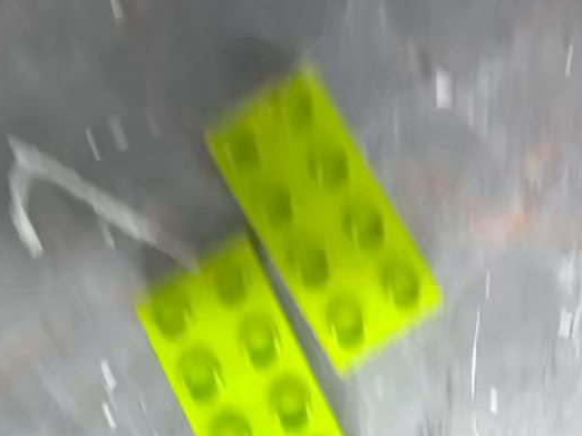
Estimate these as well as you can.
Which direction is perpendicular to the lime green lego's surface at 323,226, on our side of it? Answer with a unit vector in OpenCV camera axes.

(0.00, 0.03, -1.00)

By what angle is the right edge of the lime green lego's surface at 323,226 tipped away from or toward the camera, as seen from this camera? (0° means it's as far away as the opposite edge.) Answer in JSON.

{"direction": "away", "degrees": 3}

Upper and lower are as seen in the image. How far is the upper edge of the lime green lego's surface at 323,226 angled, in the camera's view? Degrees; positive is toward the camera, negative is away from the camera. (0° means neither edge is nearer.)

2

